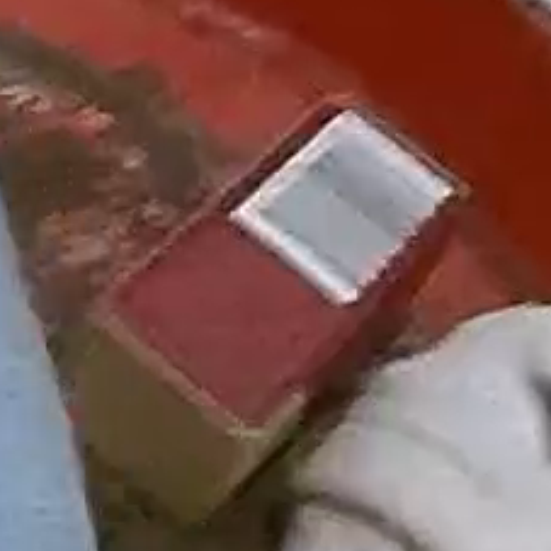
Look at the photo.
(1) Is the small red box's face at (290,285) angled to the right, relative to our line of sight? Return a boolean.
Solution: True
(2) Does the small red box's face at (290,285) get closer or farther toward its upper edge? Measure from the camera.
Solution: Farther
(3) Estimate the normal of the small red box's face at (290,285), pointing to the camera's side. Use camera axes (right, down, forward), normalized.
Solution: x=0.32, y=-0.56, z=-0.76
